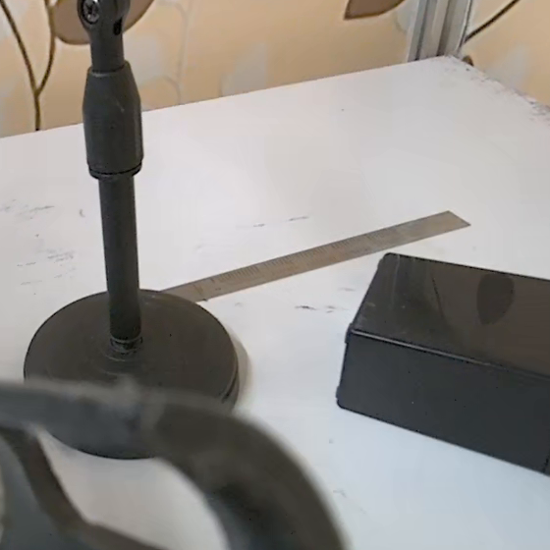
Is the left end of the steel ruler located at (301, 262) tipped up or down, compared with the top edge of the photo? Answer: Down
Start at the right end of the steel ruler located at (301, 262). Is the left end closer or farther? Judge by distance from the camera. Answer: Closer
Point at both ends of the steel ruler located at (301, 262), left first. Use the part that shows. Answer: (162, 301) and (467, 215)
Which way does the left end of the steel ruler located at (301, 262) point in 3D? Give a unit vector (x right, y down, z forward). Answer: (-0.86, 0.23, -0.46)
